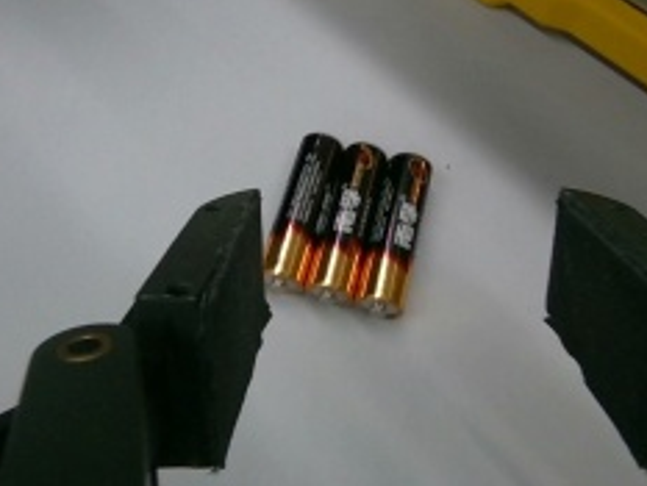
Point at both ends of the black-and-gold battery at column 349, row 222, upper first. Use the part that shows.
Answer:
column 368, row 143 and column 330, row 301
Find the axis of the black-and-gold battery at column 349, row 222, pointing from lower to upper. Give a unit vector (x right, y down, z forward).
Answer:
(0.23, -0.91, 0.34)
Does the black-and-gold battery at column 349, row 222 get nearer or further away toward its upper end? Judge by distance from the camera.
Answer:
Further away
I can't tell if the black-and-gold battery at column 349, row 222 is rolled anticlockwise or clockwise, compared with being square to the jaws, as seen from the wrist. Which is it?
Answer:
Clockwise
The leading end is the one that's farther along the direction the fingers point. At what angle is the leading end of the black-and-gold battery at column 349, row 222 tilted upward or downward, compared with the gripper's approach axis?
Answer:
47 degrees upward
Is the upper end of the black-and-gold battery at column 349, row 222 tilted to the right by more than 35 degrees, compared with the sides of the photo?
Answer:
No
